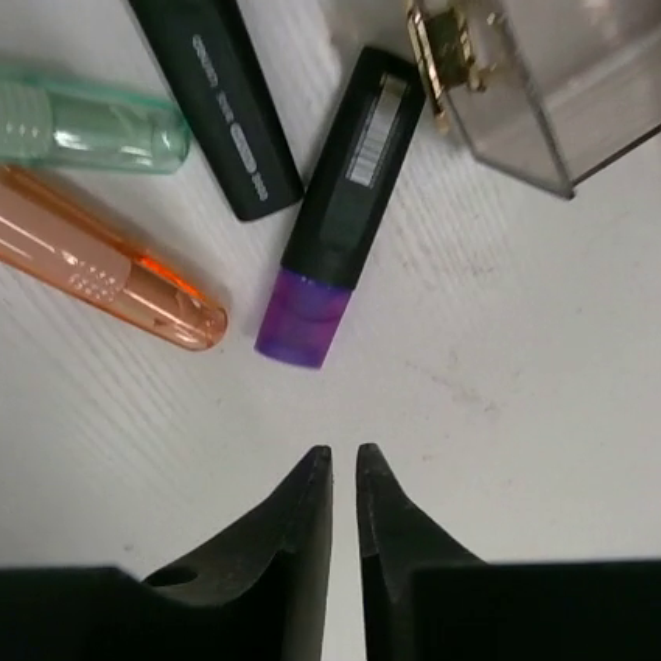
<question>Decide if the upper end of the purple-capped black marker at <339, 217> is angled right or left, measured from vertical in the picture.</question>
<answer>right</answer>
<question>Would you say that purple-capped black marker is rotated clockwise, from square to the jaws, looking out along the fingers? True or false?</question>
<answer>true</answer>
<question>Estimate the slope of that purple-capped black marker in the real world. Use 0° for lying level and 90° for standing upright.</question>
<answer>4°</answer>
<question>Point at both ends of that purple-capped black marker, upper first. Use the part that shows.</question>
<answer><398, 57> and <285, 361></answer>
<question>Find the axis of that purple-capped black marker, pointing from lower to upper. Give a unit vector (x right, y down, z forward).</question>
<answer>x=0.35, y=-0.90, z=-0.26</answer>
